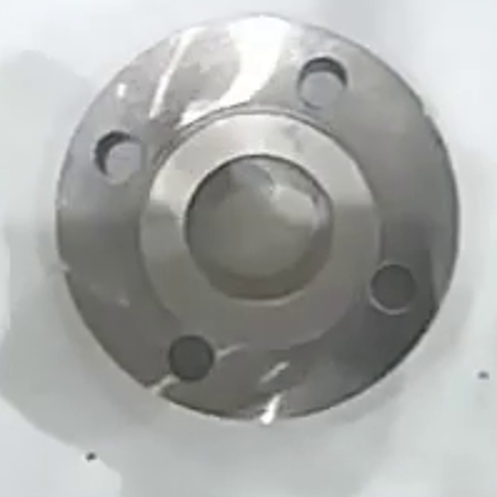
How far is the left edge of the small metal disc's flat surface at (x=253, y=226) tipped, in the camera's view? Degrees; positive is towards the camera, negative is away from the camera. -1
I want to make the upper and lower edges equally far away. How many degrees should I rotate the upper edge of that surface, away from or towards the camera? turn it away from the camera by 1 degree
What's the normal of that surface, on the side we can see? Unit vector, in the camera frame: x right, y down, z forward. [-0.02, 0.04, -1.00]
